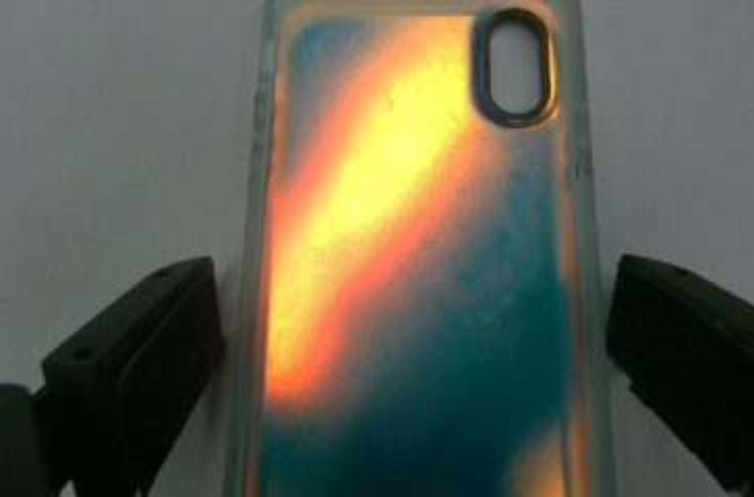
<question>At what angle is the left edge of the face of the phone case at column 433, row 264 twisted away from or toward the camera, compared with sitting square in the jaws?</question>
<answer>0°</answer>
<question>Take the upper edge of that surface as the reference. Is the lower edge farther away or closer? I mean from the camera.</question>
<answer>closer</answer>
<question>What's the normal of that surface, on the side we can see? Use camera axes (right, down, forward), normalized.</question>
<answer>x=0.01, y=-0.19, z=-0.98</answer>
